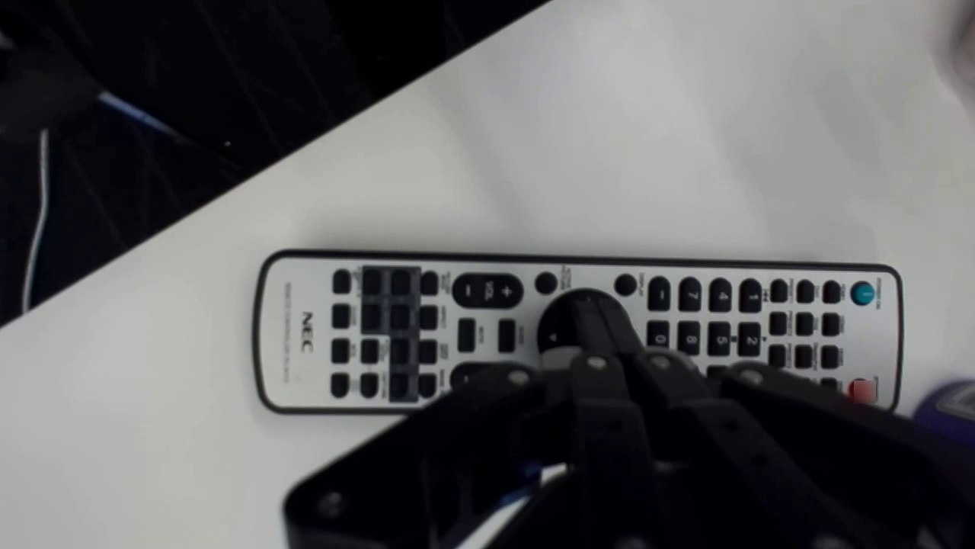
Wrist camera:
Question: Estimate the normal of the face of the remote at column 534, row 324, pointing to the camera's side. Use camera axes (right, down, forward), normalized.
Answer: x=0.11, y=0.00, z=-0.99

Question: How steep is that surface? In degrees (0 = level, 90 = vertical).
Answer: 2°

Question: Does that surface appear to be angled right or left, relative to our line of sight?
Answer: right

